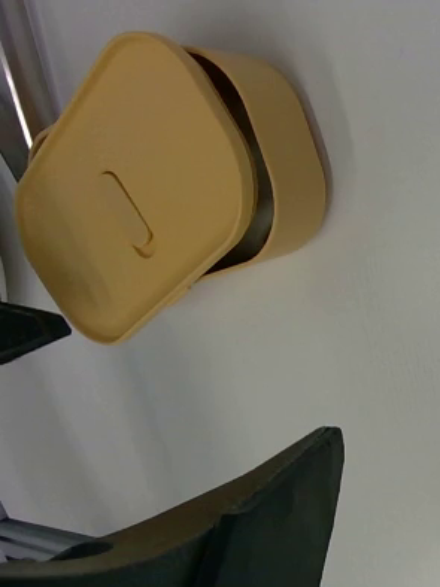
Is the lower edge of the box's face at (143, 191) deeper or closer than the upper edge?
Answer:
Deeper
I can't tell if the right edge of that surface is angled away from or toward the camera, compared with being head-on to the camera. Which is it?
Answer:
Toward
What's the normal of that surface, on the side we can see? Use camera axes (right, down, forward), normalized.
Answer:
x=-0.74, y=0.26, z=-0.62
